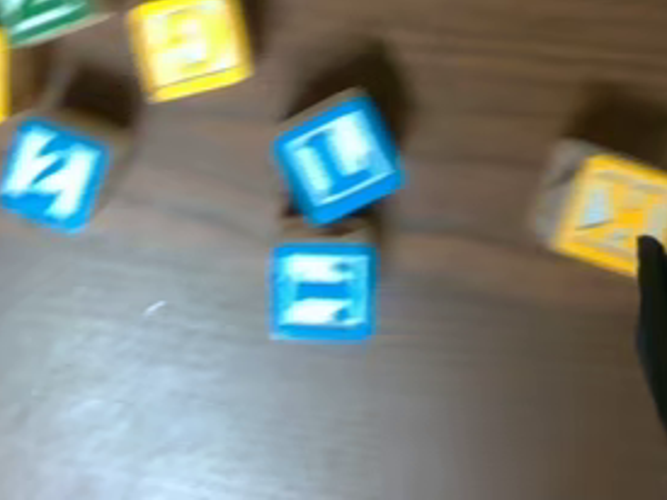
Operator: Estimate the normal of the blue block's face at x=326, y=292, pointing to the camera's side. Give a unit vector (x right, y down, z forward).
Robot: (-0.01, 0.31, -0.95)
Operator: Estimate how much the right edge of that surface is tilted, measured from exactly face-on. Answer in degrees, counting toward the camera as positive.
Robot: 1
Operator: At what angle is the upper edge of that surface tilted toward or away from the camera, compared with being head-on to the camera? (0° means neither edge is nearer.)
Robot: 21° toward the camera
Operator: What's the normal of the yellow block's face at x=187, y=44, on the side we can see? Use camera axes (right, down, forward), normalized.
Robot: (0.03, 0.31, -0.95)
